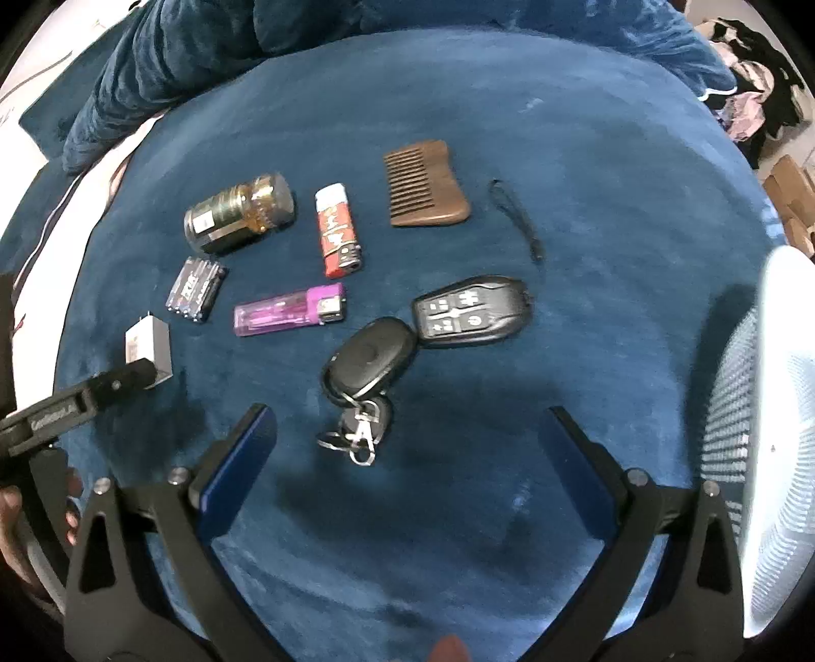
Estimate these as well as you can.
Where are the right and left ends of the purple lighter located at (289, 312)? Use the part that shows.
(346, 302) and (232, 322)
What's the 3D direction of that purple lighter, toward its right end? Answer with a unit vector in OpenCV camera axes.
(0.98, -0.13, -0.17)
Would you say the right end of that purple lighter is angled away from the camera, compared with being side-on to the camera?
no
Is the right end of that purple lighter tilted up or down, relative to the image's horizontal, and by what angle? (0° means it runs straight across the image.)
10° up
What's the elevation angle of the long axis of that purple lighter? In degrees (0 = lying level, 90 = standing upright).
4°
